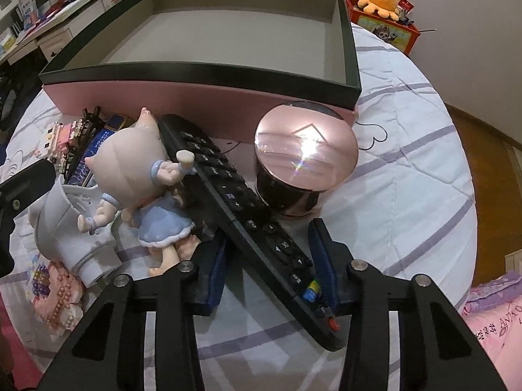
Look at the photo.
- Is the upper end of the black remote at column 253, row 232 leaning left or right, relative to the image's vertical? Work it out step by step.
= Ends: upper column 174, row 108; lower column 344, row 346
Result: Left.
